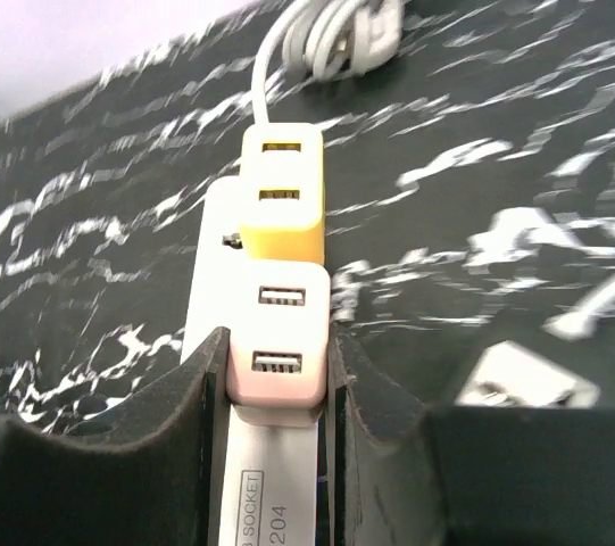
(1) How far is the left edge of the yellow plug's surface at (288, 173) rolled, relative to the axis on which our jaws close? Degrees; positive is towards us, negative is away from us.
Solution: -5
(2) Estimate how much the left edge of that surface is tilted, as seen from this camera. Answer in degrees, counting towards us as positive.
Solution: -8
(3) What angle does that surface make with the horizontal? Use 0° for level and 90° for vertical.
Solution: 15°
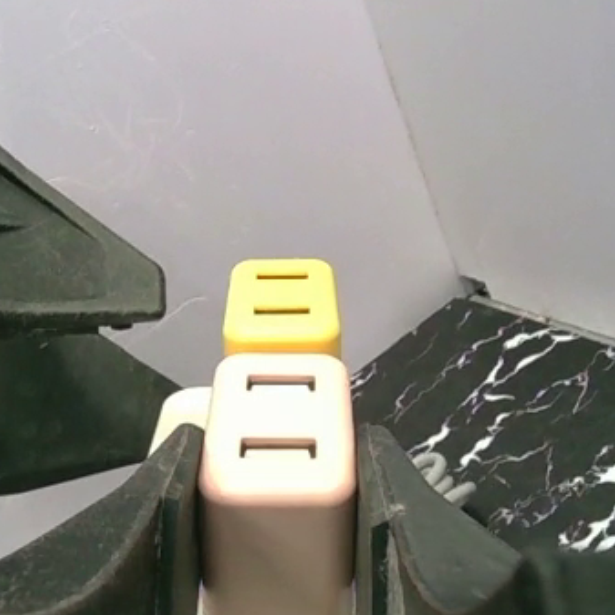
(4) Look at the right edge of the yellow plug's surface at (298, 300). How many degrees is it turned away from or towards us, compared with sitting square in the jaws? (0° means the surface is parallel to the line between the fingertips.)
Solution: 3° towards
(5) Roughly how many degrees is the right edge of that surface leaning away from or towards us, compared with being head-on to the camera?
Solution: 6° towards
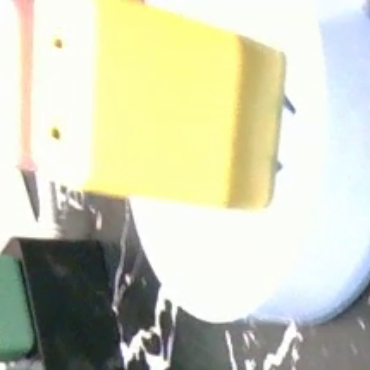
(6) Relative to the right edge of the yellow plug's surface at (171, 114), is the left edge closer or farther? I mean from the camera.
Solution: Closer
